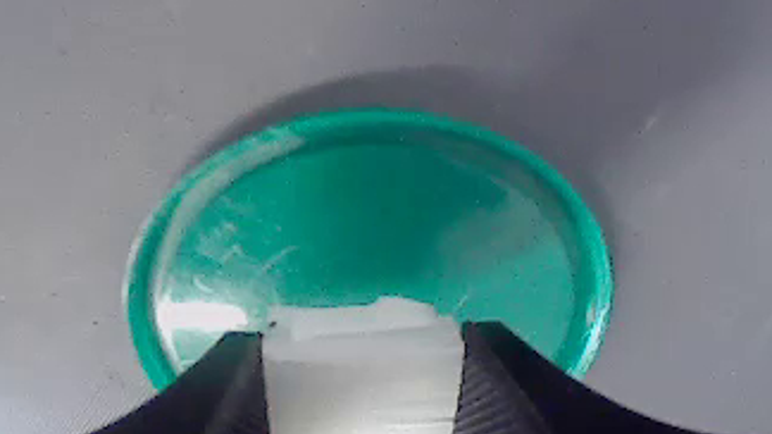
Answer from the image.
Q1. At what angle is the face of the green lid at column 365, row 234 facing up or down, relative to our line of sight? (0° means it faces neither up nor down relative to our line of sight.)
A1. 22 deg down

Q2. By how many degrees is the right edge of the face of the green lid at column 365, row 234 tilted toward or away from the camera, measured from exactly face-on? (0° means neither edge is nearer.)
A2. 2 deg away

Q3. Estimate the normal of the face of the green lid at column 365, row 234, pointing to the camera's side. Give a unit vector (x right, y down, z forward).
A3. (0.07, 0.35, -0.93)

